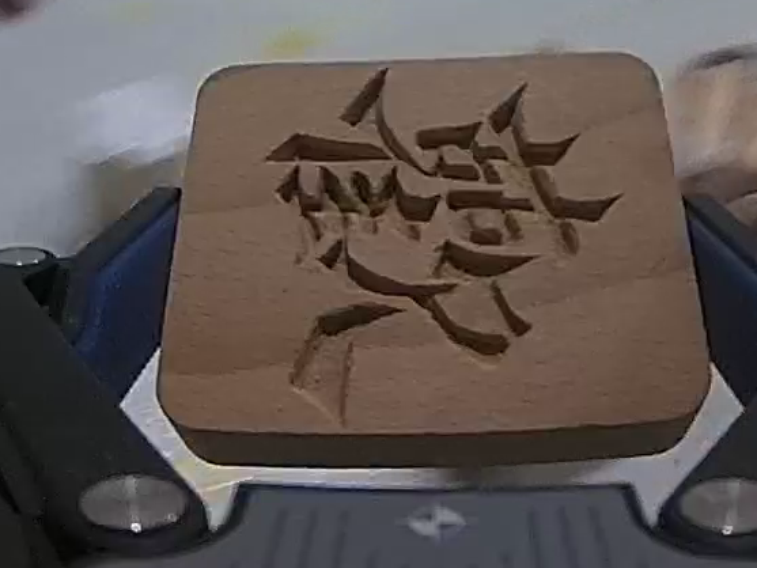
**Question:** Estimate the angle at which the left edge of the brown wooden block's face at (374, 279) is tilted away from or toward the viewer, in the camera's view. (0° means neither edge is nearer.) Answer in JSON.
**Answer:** {"direction": "away", "degrees": 4}

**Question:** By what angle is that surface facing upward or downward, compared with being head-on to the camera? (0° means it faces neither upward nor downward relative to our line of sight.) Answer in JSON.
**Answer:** {"direction": "up", "degrees": 26}

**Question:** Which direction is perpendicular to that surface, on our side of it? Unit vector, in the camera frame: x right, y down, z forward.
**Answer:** [-0.05, -0.43, -0.90]

